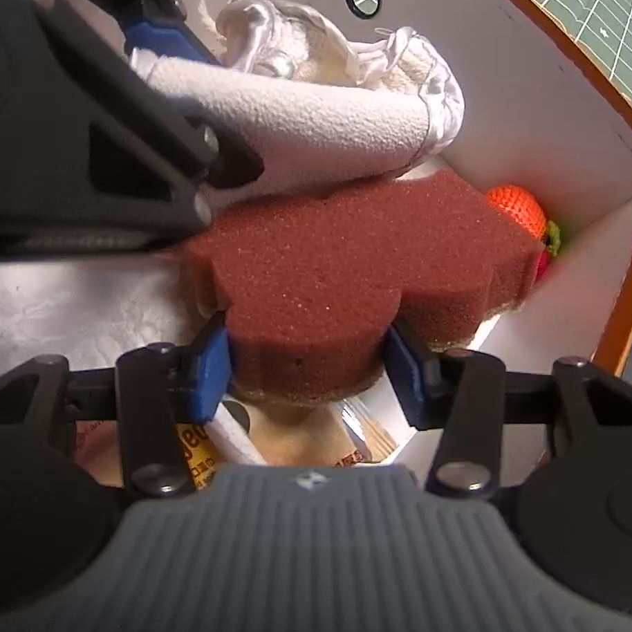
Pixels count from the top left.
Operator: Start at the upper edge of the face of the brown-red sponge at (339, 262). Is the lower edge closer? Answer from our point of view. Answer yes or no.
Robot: Yes.
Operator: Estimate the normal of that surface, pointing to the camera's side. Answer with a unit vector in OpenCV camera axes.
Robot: (0.05, -0.71, -0.71)
